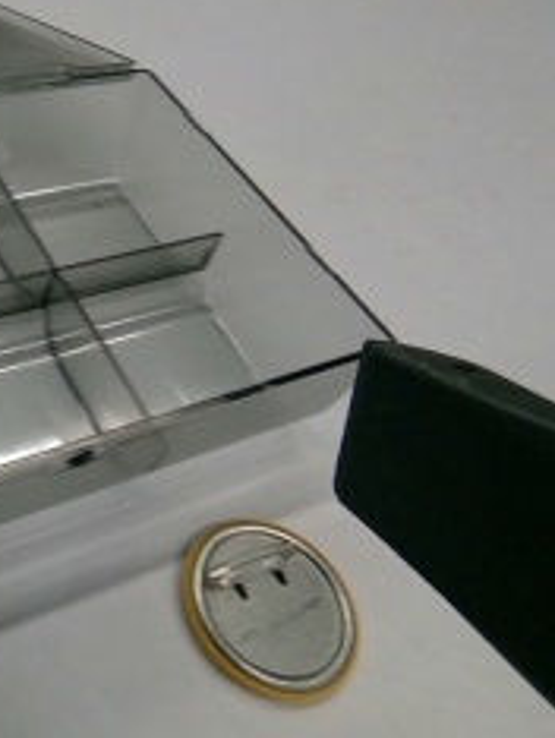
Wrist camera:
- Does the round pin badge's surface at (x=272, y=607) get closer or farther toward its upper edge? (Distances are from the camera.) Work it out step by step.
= Normal (right, down, forward): [0.47, -0.59, -0.66]
Result: Farther
